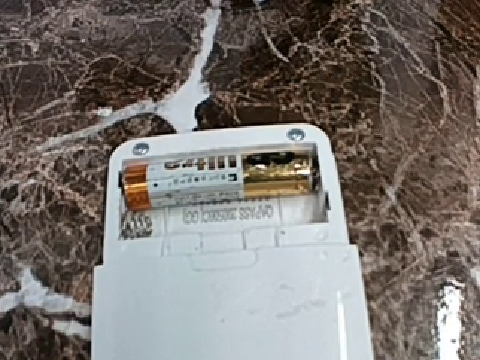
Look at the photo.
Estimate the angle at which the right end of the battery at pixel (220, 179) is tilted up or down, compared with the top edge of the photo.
Up by 5 degrees
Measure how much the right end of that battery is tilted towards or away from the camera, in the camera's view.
Towards the camera by 2 degrees
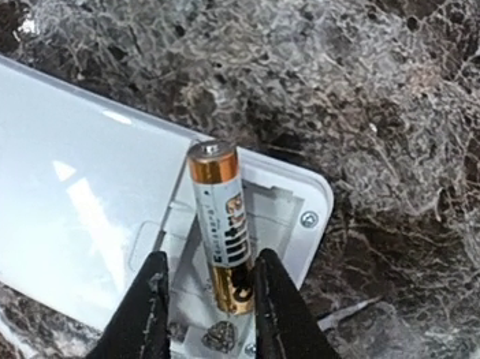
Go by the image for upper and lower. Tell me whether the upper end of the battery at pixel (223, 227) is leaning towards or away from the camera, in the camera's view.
Towards the camera
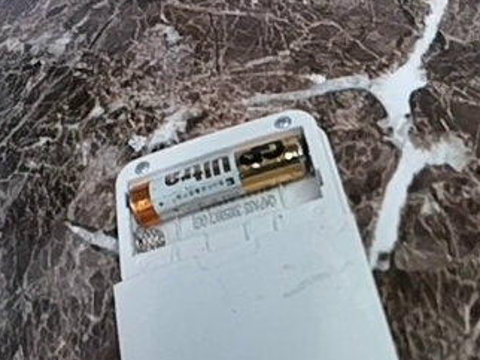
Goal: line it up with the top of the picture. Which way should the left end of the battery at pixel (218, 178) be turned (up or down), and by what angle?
Turn it up by 17 degrees
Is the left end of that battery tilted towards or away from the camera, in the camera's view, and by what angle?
Away from the camera by 7 degrees
